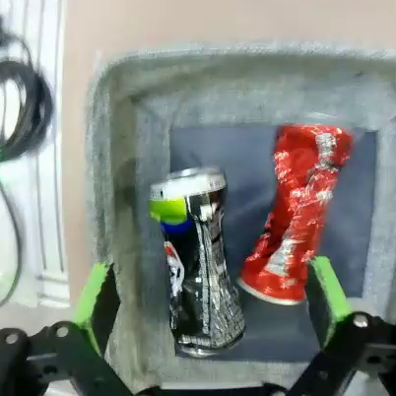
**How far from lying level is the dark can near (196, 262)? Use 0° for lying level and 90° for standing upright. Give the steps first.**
Ends: upper (183, 170); lower (211, 355)
Axis, lower to upper (right, down, forward): [-0.13, -0.97, -0.20]
Up: [-0.18, 0.19, -0.97]
Result: 2°

